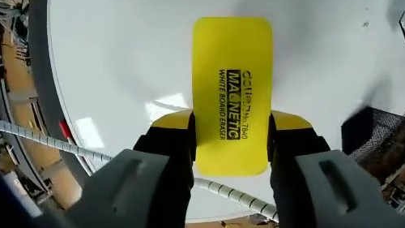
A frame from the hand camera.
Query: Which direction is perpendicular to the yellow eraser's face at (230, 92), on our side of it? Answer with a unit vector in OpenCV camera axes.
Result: x=-0.15, y=0.23, z=-0.96
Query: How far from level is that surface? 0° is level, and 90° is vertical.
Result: 7 degrees
